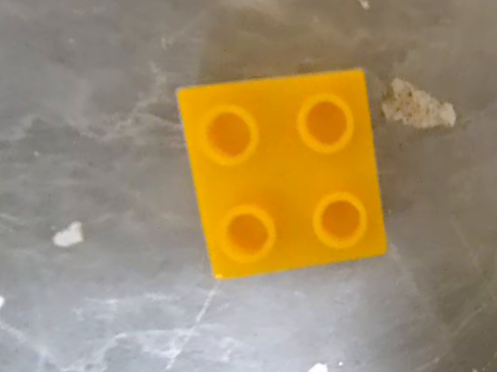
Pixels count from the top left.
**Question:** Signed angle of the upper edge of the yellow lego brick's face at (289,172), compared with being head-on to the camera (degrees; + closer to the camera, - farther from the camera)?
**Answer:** 5

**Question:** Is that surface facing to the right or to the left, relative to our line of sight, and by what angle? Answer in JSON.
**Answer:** {"direction": "left", "degrees": 2}

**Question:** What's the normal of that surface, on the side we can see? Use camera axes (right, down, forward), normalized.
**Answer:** x=-0.09, y=0.11, z=-0.99

